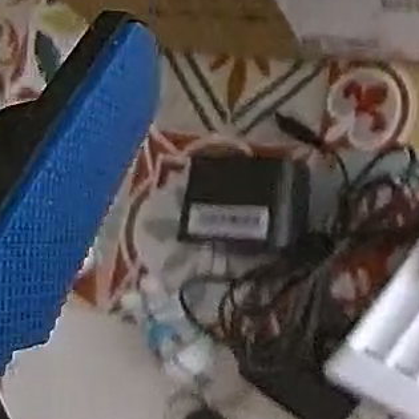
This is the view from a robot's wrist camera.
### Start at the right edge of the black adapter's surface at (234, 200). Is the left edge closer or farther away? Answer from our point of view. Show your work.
Normal (right, down, forward): [-0.52, -0.31, -0.80]
Result: Farther away.

